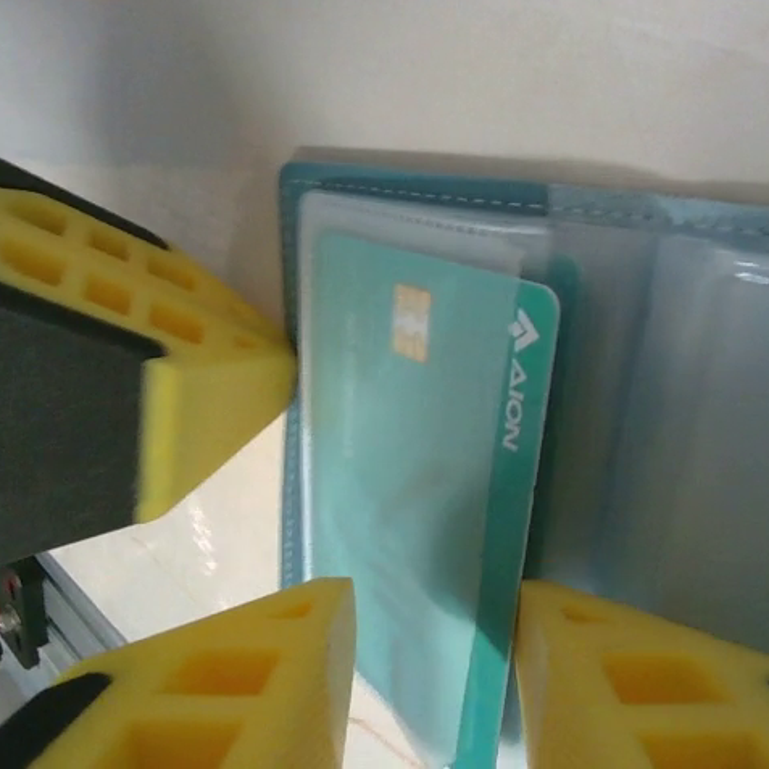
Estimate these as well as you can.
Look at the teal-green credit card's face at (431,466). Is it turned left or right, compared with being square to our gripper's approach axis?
left
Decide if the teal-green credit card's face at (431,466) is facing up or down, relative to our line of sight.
down
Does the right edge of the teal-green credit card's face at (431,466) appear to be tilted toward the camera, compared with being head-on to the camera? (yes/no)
yes
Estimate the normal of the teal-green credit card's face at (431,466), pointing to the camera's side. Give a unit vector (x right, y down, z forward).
[-0.72, 0.18, -0.67]
